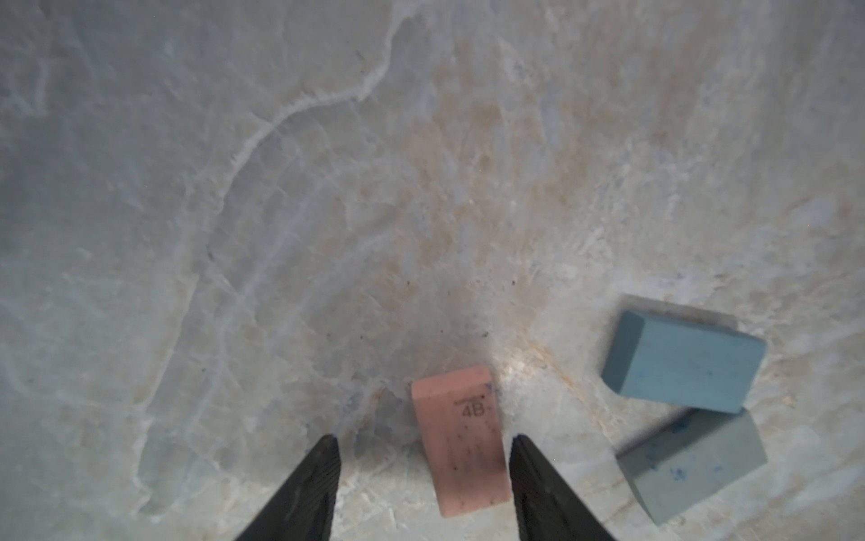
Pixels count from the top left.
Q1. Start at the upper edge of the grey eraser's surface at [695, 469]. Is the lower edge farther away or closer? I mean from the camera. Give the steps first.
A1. Normal (right, down, forward): [0.09, 0.19, -0.98]
Result: Farther away.

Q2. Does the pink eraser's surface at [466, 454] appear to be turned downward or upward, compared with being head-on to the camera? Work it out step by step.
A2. Normal (right, down, forward): [0.06, 0.22, -0.97]
Result: Down.

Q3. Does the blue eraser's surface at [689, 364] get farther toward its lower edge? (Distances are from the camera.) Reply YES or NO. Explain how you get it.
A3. Normal (right, down, forward): [0.09, 0.23, -0.97]
Result: YES

